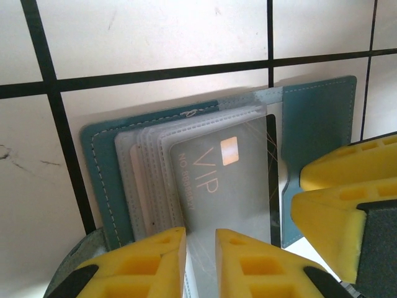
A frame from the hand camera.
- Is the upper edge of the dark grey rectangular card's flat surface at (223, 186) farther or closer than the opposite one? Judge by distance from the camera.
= Closer
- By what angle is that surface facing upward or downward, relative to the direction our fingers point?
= 14 degrees upward
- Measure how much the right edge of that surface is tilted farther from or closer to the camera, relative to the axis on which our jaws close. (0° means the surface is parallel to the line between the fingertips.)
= 32 degrees farther from the camera
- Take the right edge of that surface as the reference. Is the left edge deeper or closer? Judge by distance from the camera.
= Closer
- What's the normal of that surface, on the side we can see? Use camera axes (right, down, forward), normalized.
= x=0.52, y=0.18, z=-0.83
